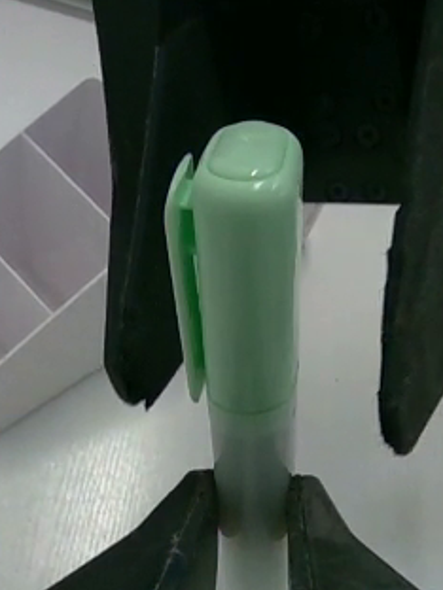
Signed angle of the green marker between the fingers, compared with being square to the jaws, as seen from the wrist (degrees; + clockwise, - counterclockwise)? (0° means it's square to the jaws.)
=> -1
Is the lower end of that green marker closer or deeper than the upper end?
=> deeper
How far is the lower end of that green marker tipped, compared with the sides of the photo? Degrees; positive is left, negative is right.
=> -4
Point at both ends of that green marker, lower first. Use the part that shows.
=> <256, 535> and <226, 122>
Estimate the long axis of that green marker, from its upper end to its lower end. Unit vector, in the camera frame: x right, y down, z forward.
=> [0.07, 0.82, 0.56]
